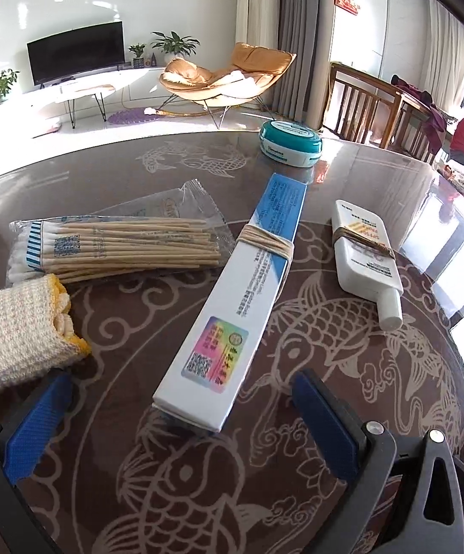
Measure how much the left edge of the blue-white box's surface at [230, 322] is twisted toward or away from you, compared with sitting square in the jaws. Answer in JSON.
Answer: {"direction": "none", "degrees": 0}
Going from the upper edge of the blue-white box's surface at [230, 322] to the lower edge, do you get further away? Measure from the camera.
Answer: No.
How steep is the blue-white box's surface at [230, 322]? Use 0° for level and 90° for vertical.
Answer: 3°.
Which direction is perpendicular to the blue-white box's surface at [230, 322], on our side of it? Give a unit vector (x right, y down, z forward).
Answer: x=0.17, y=-0.60, z=-0.79
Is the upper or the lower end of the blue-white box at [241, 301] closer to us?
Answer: The lower end.
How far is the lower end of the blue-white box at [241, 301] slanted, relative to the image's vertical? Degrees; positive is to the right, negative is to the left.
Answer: -23
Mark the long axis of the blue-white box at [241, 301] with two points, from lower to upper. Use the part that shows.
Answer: [183, 422] and [289, 177]
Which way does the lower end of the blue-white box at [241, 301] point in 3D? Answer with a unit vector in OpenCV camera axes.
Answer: x=-0.35, y=0.71, z=-0.61
